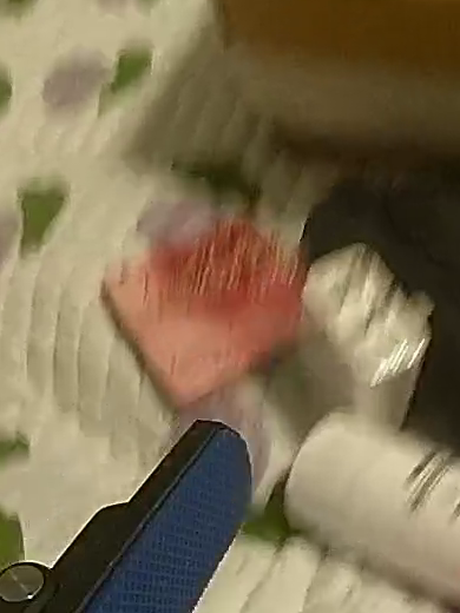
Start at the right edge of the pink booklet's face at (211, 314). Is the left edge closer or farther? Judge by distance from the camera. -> farther
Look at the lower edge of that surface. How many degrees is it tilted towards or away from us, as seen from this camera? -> towards by 42 degrees
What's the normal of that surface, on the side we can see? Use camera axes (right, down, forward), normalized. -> x=-0.09, y=-0.68, z=-0.73
